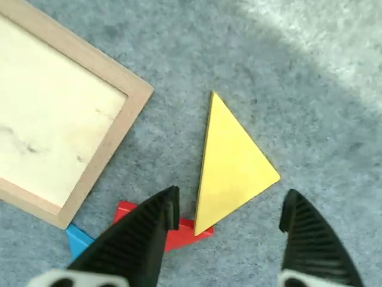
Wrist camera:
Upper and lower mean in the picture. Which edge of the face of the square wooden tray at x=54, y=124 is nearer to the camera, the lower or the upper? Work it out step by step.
Normal (right, down, forward): [-0.06, 0.41, -0.91]
Result: upper
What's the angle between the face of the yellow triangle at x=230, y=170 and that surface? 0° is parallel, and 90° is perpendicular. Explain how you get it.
Normal (right, down, forward): [-0.01, 0.38, -0.93]
Other normal: [-0.06, 0.41, -0.91]
Result: 4 deg
